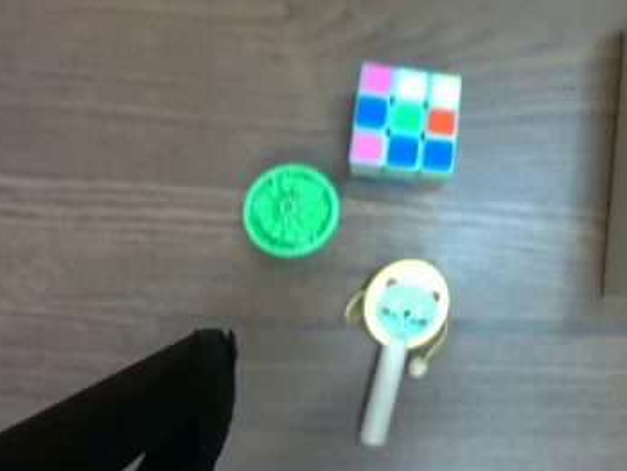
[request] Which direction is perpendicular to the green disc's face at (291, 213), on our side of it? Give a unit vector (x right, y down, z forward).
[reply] (-0.06, -0.09, -0.99)
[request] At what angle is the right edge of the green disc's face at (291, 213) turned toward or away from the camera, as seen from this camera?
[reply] toward by 6 deg
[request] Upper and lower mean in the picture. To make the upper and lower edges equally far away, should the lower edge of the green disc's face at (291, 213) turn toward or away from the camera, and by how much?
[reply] turn it away from the camera by 7 deg
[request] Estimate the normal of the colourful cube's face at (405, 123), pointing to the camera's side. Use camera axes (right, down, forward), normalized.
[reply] (-0.11, -0.08, -0.99)
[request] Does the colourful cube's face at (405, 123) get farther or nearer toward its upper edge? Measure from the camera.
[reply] farther
